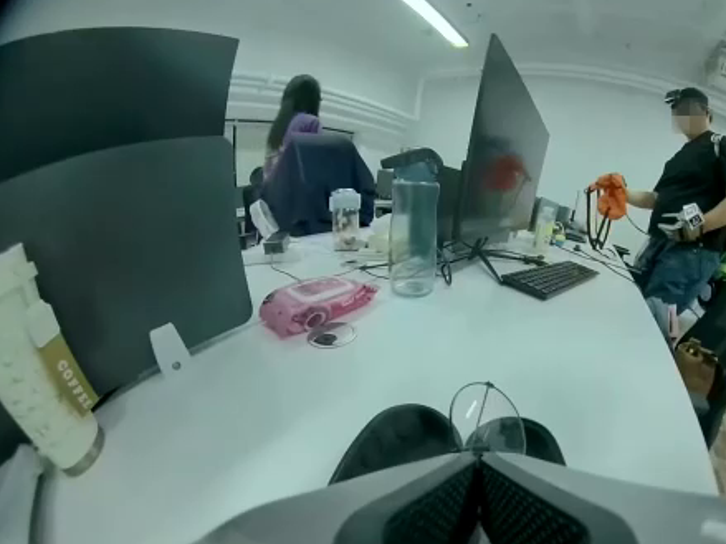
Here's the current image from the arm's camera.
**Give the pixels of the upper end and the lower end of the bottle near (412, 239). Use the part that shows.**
(415, 181) and (412, 295)

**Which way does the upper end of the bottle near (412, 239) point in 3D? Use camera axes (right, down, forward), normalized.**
[-0.06, -0.96, -0.26]

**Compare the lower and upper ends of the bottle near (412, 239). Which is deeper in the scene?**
The lower end.

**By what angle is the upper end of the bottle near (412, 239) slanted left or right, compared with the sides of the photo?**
1 deg right.

